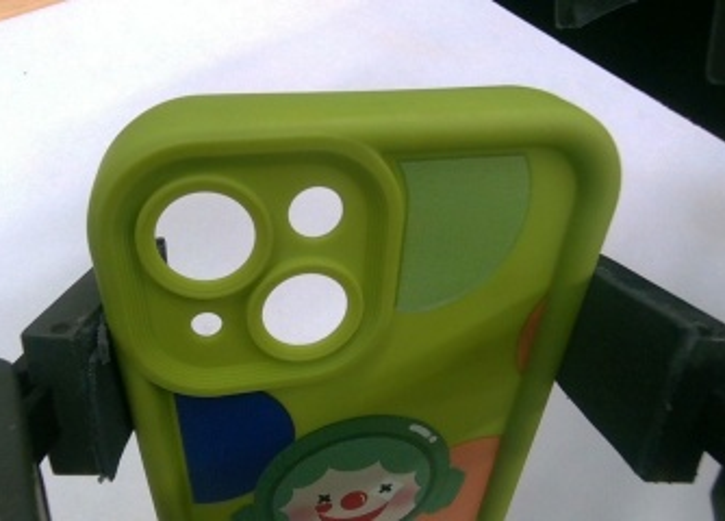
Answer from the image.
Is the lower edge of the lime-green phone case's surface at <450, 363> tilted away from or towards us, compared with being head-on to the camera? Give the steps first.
Normal (right, down, forward): (0.26, 0.44, -0.86)
Result: Away
